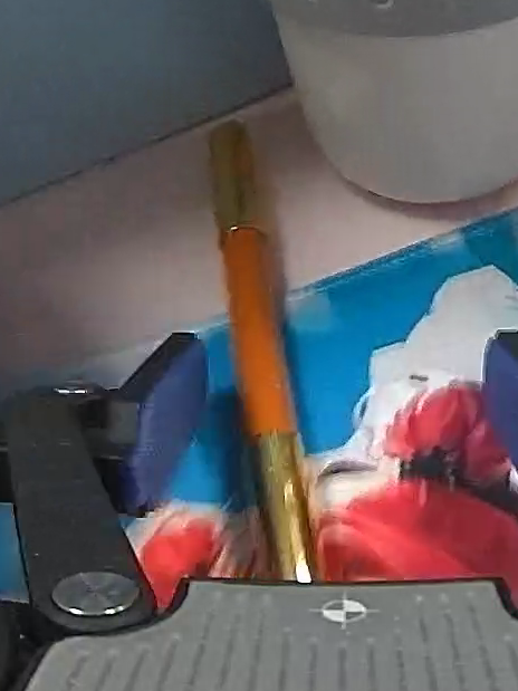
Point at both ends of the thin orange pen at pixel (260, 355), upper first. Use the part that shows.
(228, 123) and (298, 584)
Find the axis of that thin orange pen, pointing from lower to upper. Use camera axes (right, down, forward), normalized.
x=-0.12, y=-0.79, z=0.60
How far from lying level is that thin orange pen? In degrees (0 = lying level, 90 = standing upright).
1°
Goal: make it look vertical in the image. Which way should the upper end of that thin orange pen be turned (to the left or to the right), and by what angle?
turn it 9° right
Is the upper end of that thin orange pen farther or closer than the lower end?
farther
